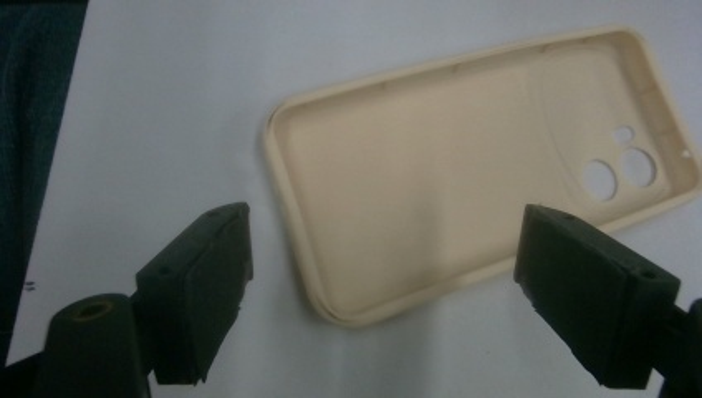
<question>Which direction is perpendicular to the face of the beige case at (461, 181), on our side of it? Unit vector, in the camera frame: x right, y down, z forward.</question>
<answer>x=0.16, y=-0.16, z=-0.97</answer>
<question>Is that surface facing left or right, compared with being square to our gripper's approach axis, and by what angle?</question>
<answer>10 deg right</answer>
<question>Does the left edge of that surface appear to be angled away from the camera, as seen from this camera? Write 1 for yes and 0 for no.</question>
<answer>0</answer>
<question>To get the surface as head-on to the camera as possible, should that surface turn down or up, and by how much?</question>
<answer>Turn it 13 deg down</answer>
